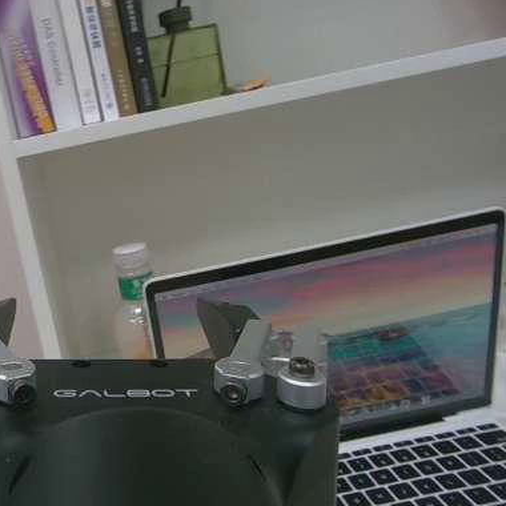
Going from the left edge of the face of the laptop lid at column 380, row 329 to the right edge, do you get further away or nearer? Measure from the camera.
further away
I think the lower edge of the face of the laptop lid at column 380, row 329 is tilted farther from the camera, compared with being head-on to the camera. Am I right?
yes
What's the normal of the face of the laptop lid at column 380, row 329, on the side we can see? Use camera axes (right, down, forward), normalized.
x=0.34, y=0.42, z=-0.84
